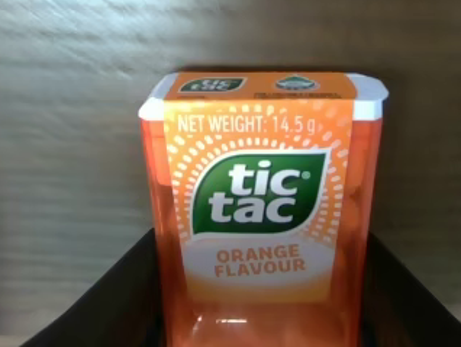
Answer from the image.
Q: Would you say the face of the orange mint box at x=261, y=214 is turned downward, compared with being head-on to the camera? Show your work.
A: Normal (right, down, forward): [-0.03, 0.37, -0.93]
Result: yes
